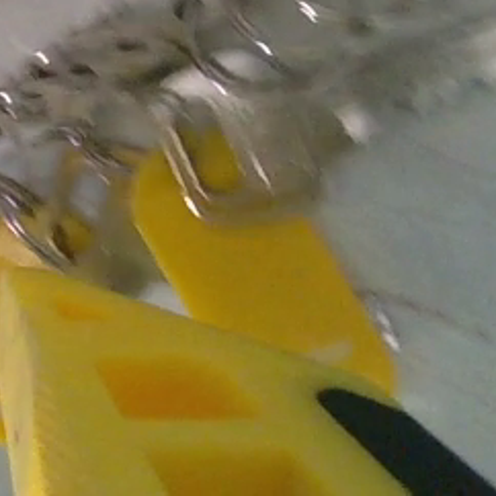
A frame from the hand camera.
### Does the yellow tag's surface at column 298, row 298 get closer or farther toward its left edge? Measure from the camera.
Closer.

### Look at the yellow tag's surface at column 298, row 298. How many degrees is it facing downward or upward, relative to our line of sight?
Up by 18 degrees.

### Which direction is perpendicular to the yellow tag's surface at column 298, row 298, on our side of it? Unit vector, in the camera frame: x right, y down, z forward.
[0.25, -0.34, -0.91]

